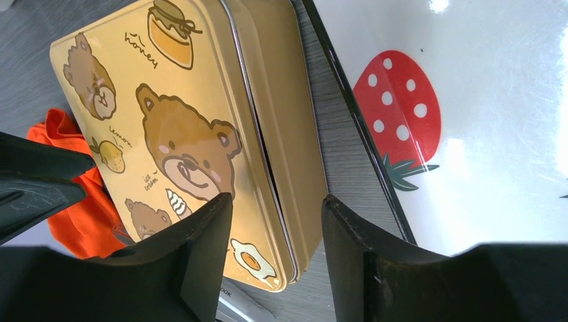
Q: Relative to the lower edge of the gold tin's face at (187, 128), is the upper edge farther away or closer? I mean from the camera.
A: Closer
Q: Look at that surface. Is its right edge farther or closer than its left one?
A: Closer
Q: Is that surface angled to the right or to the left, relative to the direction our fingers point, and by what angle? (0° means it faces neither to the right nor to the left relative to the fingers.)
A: 32 deg left
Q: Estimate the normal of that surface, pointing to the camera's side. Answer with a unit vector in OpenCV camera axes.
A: (-0.49, 0.44, -0.75)
